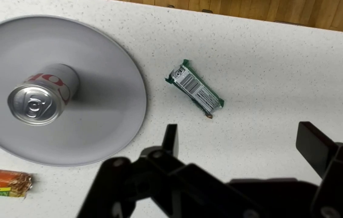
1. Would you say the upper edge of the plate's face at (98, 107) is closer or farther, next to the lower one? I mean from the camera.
Closer.
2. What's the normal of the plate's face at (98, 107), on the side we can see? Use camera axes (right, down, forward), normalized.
[0.15, 0.45, -0.88]
